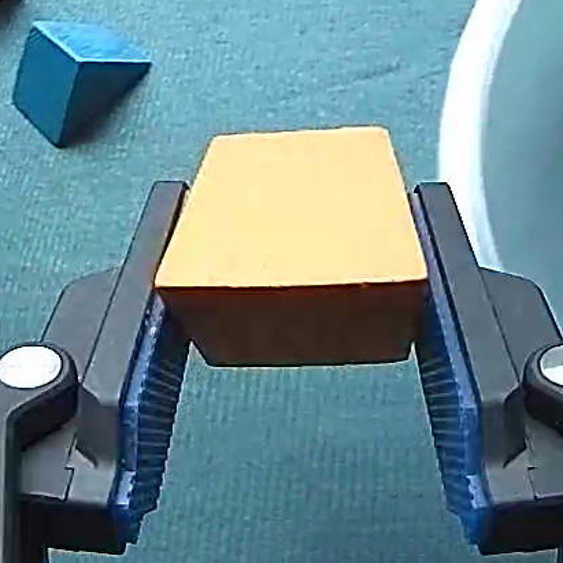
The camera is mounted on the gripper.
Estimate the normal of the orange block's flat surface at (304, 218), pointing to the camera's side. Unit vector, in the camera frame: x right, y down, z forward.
(-0.06, -0.82, -0.56)
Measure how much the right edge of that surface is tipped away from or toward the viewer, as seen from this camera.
toward by 6 degrees
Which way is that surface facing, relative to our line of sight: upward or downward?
up
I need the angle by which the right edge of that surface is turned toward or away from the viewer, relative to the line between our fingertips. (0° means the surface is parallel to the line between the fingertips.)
toward by 3 degrees
